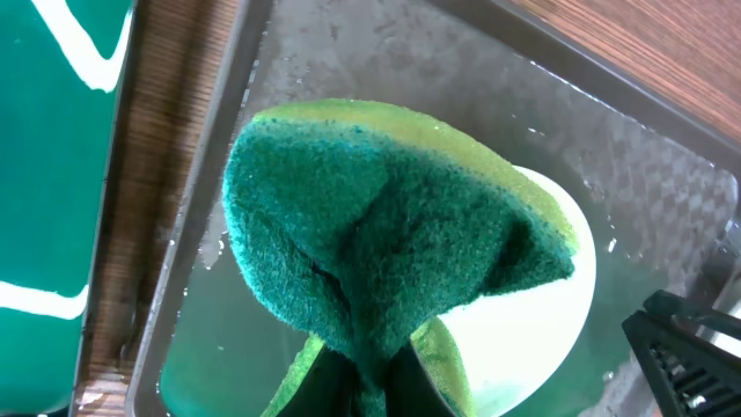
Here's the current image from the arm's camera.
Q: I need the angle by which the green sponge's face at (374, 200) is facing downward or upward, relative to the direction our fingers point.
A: upward by 13°
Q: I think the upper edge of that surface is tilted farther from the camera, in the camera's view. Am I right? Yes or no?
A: no
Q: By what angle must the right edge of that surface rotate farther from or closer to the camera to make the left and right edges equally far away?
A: turn it farther from the camera by 2°
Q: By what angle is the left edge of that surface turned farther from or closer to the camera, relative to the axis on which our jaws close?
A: farther from the camera by 3°
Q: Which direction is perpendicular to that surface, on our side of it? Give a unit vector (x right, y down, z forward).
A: [-0.05, 0.23, -0.97]
